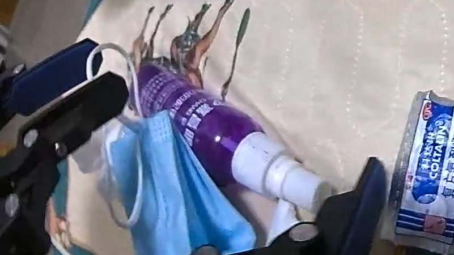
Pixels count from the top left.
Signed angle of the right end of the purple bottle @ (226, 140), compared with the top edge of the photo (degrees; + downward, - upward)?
36
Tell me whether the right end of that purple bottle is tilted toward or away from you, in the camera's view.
Toward
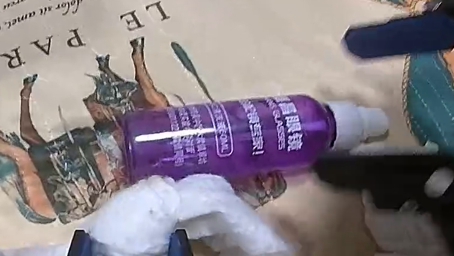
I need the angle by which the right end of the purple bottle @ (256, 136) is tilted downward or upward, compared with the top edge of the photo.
6° up
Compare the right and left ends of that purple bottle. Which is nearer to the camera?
Left
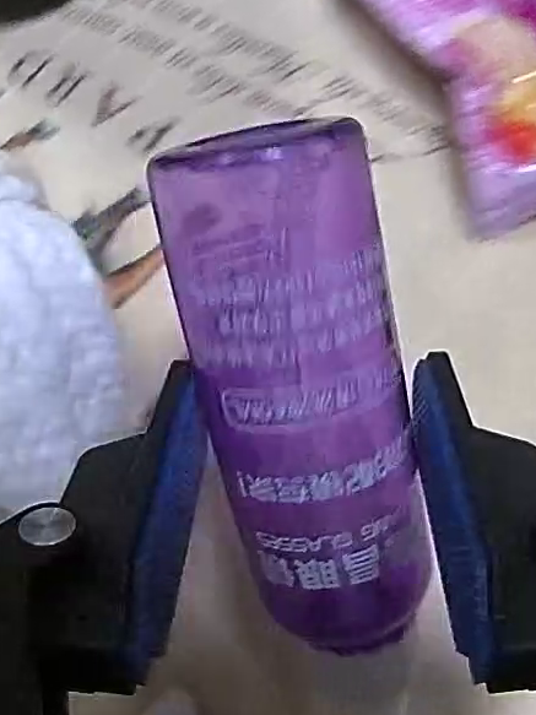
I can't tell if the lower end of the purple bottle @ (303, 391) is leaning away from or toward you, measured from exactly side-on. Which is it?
Away
